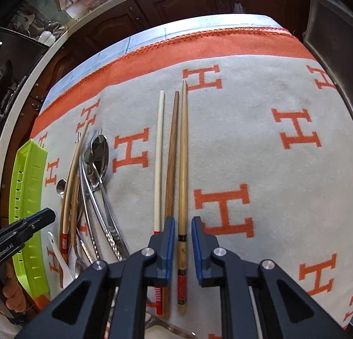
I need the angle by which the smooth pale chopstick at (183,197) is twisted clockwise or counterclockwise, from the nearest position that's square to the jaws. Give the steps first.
Ends: upper (184,80); lower (181,312)
Axis, lower to upper (right, down, forward): [0.02, -0.96, 0.29]
Fingers: [0.04, -0.19, 0.98]
Result: CW by 1°

